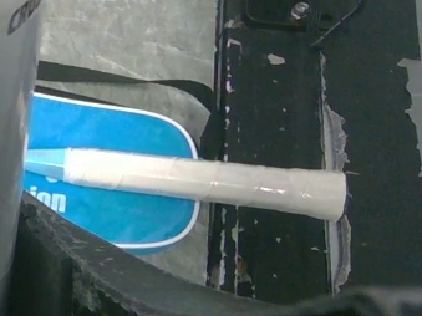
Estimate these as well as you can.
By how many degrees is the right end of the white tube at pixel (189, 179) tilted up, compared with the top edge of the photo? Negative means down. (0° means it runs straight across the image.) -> -8
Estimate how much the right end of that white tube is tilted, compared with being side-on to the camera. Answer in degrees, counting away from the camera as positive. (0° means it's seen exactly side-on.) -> 8
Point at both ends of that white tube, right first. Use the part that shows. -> (345, 201) and (64, 161)
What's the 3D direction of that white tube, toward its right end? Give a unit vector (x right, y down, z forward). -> (0.98, 0.13, 0.17)
